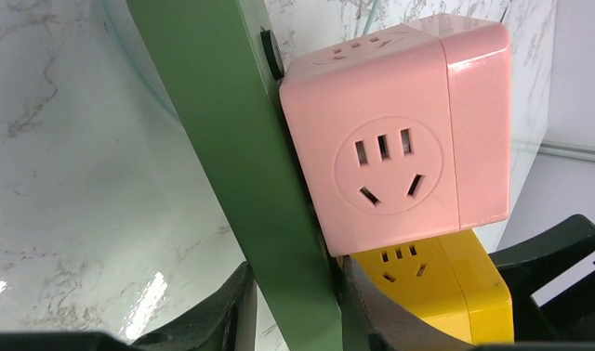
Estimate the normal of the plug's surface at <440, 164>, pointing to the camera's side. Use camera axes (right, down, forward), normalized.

x=-0.05, y=0.42, z=-0.91

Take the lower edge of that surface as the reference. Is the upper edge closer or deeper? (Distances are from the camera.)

closer

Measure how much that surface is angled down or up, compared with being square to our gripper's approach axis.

up by 18 degrees

